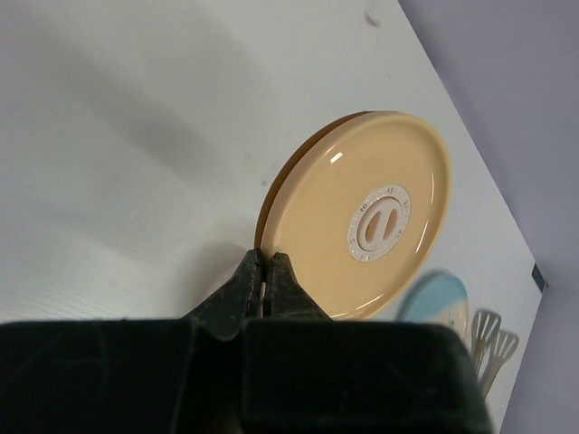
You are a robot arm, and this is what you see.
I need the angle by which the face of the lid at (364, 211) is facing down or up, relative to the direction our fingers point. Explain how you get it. Normal (right, down, forward): [0.54, 0.39, -0.75]
Fingers: [0.00, -0.77, 0.64]
Result: 23° up
